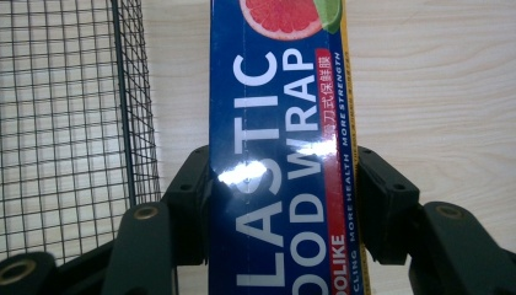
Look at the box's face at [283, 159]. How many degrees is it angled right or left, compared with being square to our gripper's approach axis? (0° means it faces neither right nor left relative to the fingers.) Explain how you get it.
Normal (right, down, forward): x=-0.04, y=-0.18, z=-0.98
Fingers: x=-0.01, y=-0.30, z=0.95
Result: 3 degrees left.
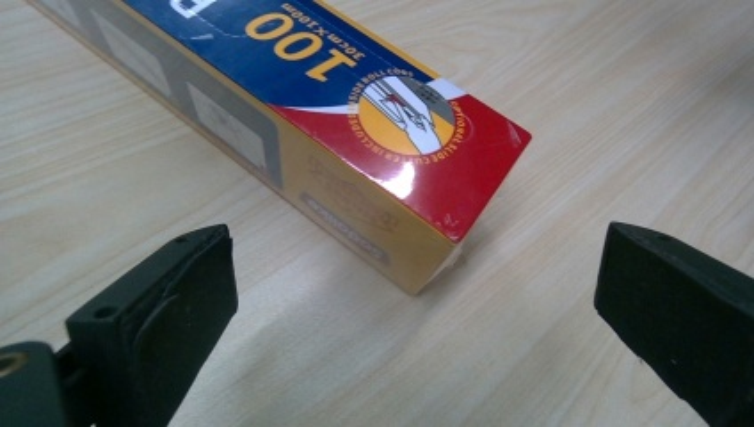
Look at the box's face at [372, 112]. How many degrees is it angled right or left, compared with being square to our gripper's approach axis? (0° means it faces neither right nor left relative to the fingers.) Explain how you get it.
Normal (right, down, forward): x=0.17, y=-0.40, z=-0.90
Fingers: x=0.00, y=-0.30, z=0.95
Result: 13 degrees right.
